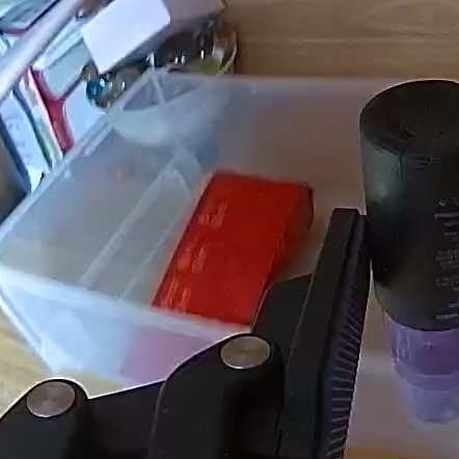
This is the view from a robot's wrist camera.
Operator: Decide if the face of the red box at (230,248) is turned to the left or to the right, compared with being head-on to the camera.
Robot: to the left
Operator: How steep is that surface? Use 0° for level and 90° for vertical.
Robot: 15 degrees
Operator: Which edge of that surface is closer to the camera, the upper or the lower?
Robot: the lower edge
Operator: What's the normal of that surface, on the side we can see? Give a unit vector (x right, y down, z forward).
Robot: x=-0.35, y=-0.51, z=-0.79
